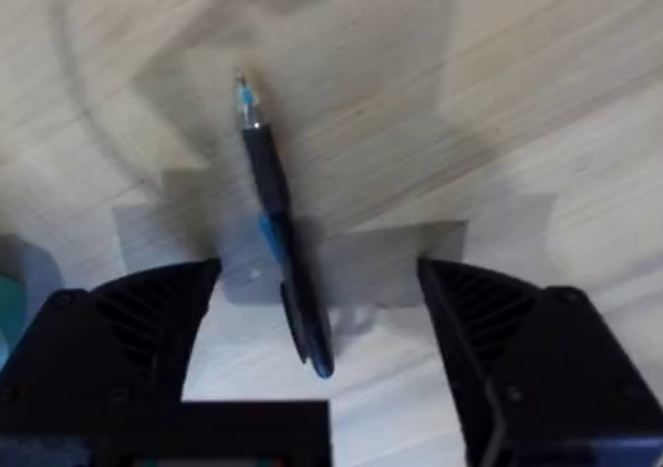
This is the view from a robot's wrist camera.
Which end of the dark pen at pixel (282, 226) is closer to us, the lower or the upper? Upper.
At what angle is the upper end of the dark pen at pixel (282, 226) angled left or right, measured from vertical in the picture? 15° left.
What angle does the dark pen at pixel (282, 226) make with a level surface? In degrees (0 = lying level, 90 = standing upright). 0°.
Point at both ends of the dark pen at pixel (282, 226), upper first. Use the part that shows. (240, 72) and (324, 379)
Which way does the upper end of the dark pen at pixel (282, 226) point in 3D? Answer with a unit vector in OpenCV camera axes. [-0.18, -0.84, -0.51]
